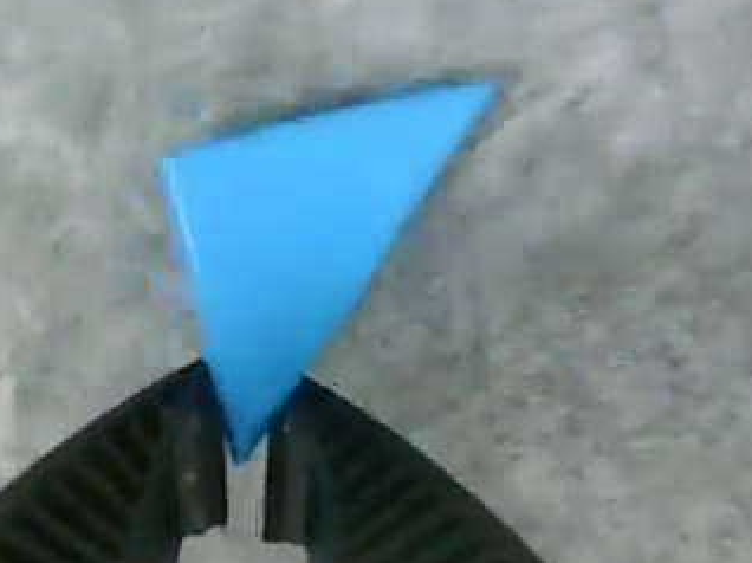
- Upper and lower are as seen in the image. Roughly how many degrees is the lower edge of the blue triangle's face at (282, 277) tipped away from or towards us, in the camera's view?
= 23° away from us.
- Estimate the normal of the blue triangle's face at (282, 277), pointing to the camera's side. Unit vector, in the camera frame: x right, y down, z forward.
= x=0.11, y=0.40, z=-0.91
